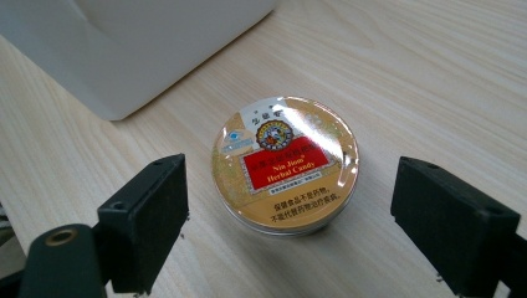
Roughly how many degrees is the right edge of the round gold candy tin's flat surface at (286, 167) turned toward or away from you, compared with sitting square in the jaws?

6 degrees toward.

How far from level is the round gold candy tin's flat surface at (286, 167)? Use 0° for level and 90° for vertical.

1 degree.

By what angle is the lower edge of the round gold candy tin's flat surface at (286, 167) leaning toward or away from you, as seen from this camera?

25 degrees toward.

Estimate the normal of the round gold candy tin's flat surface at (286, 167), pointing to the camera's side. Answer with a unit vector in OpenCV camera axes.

x=-0.10, y=-0.48, z=-0.87

